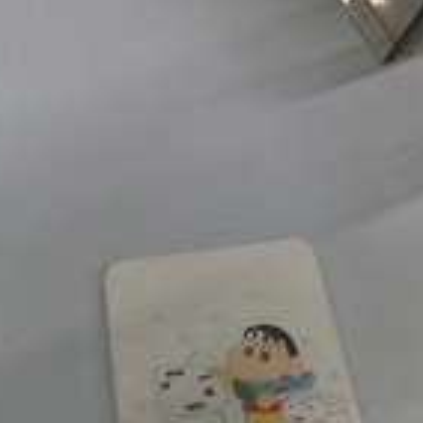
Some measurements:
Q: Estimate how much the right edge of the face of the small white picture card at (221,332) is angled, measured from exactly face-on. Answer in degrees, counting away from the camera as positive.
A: 6
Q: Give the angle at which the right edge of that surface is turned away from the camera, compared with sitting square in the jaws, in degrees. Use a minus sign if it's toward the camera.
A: 1
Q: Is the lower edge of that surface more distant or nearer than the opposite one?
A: nearer
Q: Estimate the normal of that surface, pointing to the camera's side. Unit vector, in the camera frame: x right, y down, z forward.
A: [0.09, -0.35, -0.93]
